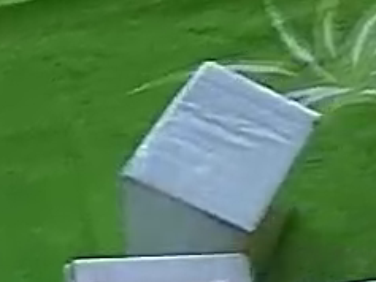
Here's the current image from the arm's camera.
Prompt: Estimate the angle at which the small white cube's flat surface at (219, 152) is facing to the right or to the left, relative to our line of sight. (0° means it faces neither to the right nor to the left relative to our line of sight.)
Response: 4° to the right.

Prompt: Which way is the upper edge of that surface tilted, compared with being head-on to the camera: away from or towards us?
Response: Away from us.

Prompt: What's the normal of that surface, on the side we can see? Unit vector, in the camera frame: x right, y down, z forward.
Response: [0.03, -0.57, -0.82]

